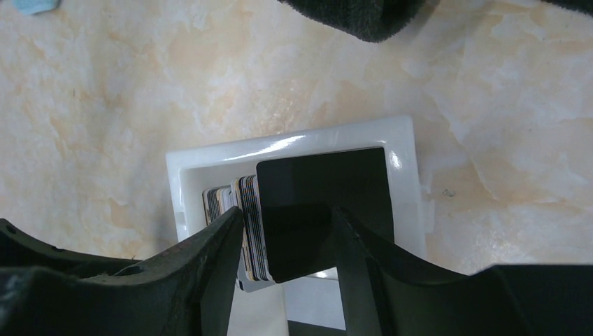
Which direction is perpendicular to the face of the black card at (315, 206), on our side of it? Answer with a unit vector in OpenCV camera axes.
(0.22, -0.02, -0.98)

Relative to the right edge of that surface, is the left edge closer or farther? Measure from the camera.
closer

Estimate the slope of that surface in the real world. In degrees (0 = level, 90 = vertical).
38°

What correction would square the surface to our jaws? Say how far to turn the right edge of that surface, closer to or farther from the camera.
turn it closer to the camera by 12°

